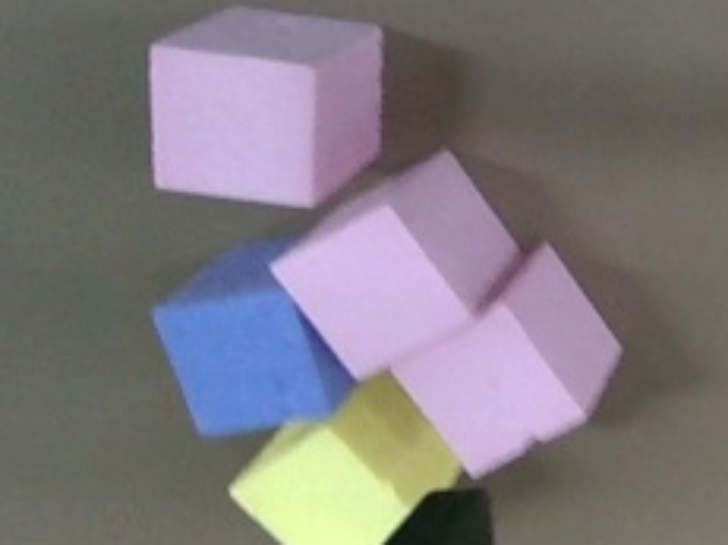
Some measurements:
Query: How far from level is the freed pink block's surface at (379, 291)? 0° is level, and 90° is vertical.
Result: 1 deg
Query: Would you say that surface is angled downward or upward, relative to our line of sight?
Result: Downward
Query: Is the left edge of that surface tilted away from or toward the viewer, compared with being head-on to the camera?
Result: Away from the viewer
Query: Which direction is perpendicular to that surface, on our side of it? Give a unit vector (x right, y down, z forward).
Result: [-0.43, 0.44, -0.79]
